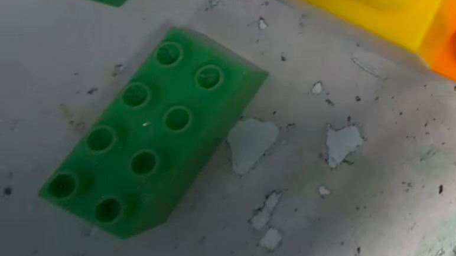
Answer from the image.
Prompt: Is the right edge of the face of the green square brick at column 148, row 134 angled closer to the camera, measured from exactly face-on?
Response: yes

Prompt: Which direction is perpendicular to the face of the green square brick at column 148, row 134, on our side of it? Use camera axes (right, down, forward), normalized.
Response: [-0.44, 0.00, -0.90]

